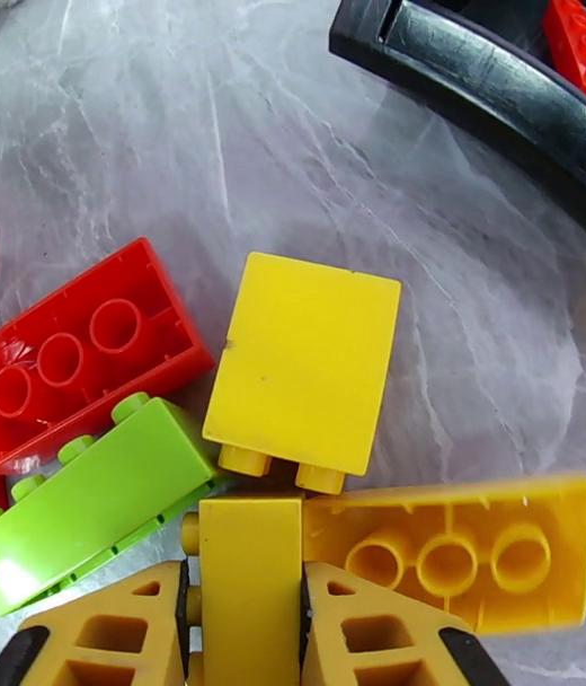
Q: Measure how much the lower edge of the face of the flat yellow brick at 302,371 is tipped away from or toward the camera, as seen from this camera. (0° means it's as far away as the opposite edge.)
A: 10 degrees toward
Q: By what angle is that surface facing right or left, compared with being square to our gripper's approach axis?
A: 10 degrees left
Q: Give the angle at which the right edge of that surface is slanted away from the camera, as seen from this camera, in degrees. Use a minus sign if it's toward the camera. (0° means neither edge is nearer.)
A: -1
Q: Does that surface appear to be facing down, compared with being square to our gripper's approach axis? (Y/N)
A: N
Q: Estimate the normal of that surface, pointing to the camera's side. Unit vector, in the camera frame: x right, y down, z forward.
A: (-0.03, -0.23, -0.97)
